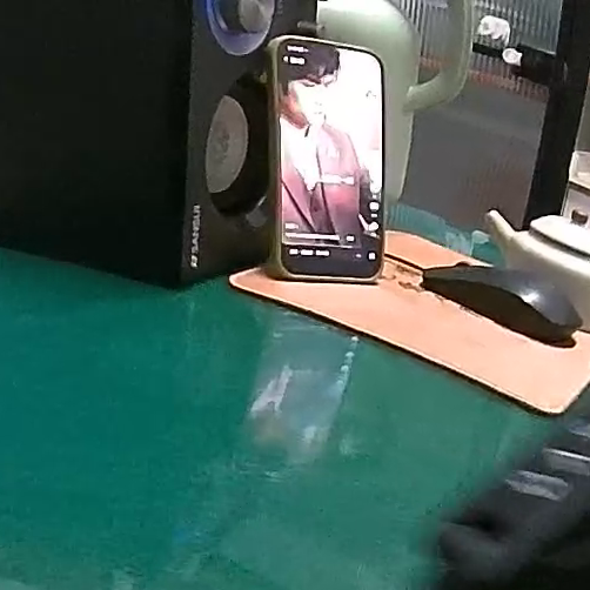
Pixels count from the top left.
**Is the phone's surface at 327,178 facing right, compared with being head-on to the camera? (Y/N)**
Y

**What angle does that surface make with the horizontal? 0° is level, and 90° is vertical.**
78°.

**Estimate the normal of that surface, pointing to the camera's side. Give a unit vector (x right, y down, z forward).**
x=0.45, y=0.15, z=-0.88

